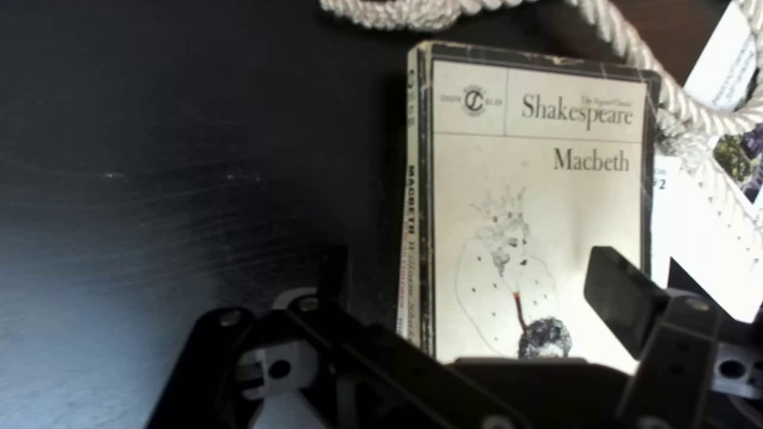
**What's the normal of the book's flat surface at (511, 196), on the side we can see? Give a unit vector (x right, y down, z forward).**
[0.31, 0.03, -0.95]

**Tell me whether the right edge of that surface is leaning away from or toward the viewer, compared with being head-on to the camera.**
away

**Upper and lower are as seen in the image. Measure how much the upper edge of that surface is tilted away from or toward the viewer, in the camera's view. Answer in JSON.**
{"direction": "none", "degrees": 0}

